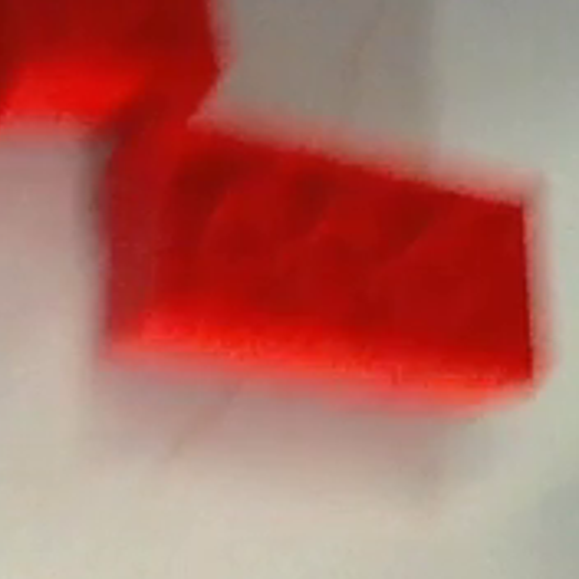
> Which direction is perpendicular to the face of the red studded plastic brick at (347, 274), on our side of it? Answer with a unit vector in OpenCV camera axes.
(0.55, -0.27, -0.79)
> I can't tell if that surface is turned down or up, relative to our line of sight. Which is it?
Up.
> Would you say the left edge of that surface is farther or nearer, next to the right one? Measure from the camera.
Nearer.
